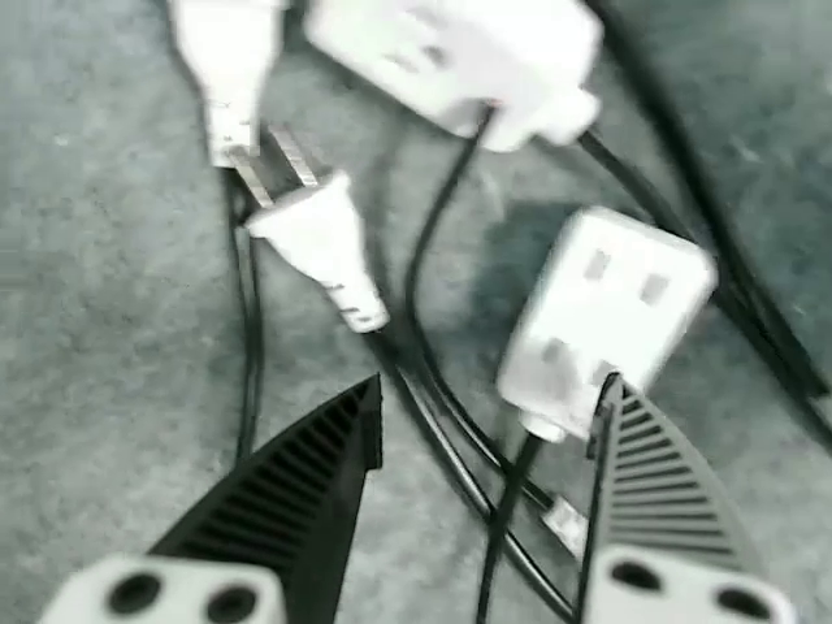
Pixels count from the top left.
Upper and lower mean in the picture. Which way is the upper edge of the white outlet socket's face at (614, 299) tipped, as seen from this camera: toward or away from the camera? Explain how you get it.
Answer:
Normal (right, down, forward): x=-0.32, y=0.35, z=-0.88
Result: Toward.
